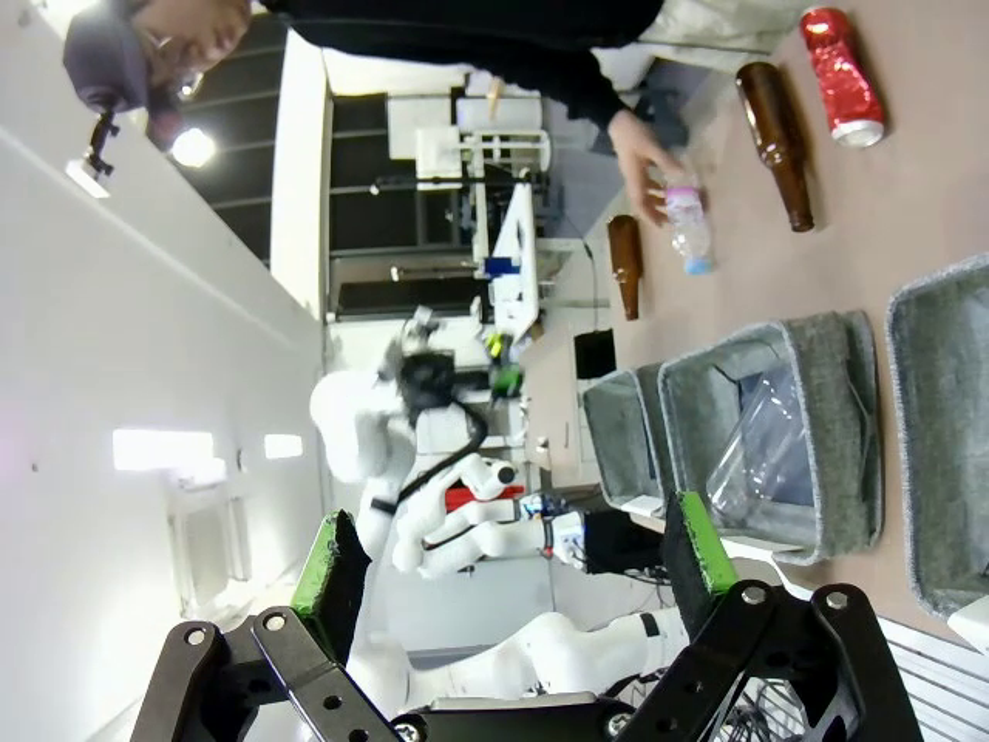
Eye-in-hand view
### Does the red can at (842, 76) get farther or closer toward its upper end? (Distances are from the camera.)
Farther

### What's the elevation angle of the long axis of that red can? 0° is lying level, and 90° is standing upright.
3 degrees

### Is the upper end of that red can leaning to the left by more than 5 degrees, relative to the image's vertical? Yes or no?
Yes

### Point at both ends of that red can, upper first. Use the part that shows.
(814, 7) and (865, 146)

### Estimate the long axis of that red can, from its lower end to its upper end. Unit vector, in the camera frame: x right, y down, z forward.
[-0.09, -0.99, 0.07]

